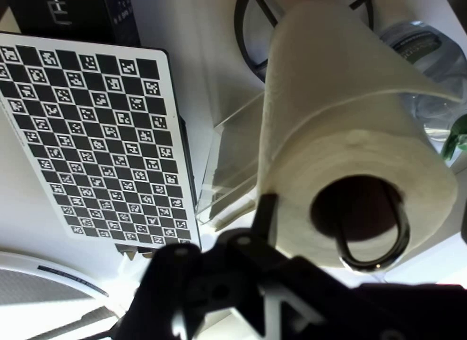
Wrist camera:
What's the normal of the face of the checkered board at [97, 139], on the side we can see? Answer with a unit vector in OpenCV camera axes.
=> [-0.25, 0.61, -0.76]
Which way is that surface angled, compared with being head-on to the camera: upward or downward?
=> Down
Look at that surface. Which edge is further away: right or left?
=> Left
